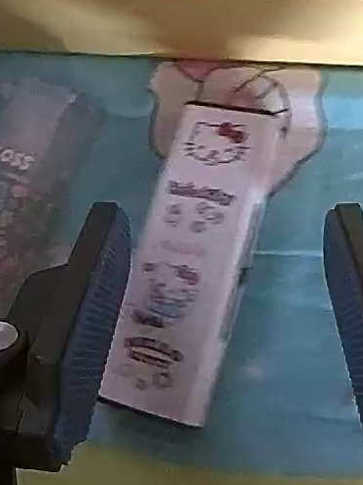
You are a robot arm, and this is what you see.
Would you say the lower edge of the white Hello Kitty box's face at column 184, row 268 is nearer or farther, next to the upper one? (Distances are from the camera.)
Nearer.

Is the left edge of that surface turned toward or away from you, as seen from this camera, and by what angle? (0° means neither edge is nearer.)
14 degrees away from me.

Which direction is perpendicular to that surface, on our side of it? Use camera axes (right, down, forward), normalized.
x=-0.24, y=-0.29, z=-0.92

